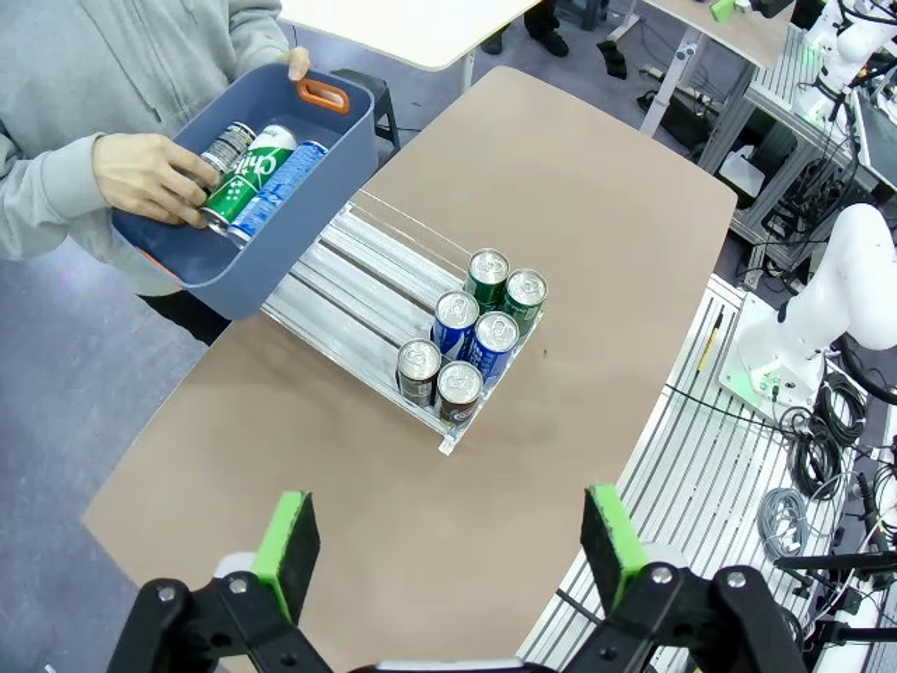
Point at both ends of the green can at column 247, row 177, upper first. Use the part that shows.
column 287, row 130 and column 209, row 227
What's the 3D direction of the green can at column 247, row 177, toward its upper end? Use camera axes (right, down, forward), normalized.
x=0.40, y=-0.83, z=0.38
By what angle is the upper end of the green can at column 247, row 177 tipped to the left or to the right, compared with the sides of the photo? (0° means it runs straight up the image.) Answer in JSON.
{"direction": "right", "degrees": 39}
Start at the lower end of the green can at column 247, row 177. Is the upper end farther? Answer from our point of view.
yes
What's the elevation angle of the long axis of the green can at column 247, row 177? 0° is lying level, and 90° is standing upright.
2 degrees
